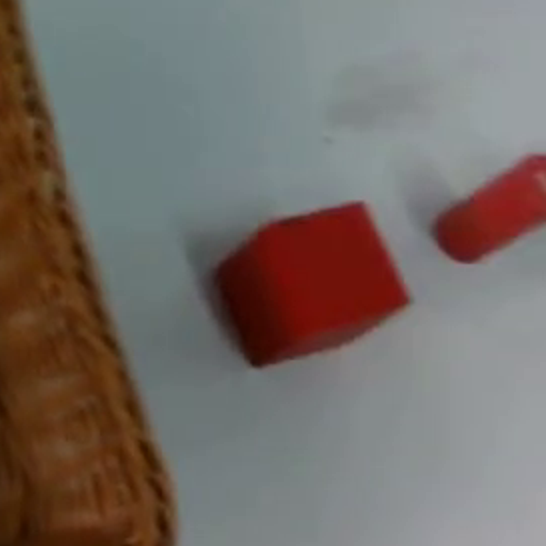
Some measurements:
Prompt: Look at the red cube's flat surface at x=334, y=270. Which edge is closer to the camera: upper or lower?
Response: the lower edge

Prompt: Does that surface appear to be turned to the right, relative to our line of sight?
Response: yes

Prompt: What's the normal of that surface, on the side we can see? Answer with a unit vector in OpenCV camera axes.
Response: (0.46, -0.38, -0.80)

